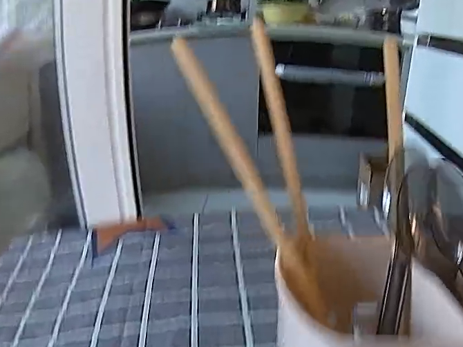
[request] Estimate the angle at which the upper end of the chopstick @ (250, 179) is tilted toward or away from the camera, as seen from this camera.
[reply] Away by 3 deg.
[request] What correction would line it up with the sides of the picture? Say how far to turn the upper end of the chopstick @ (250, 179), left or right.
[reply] Turn it right by 28 deg.
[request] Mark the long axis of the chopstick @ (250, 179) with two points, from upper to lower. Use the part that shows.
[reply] (174, 38) and (325, 324)
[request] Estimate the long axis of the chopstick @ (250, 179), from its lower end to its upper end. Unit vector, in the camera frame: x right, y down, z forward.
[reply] x=-0.46, y=-0.88, z=0.08
